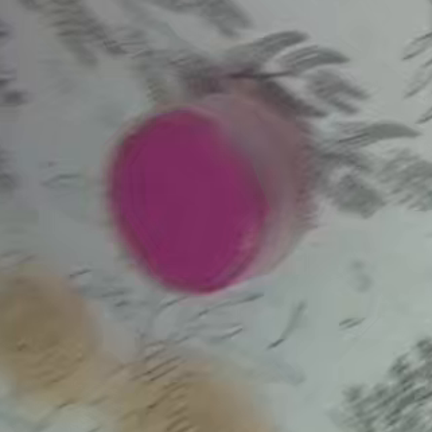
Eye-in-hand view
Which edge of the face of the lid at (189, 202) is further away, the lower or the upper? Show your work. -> Normal (right, down, forward): x=-0.72, y=0.21, z=-0.67
Result: lower
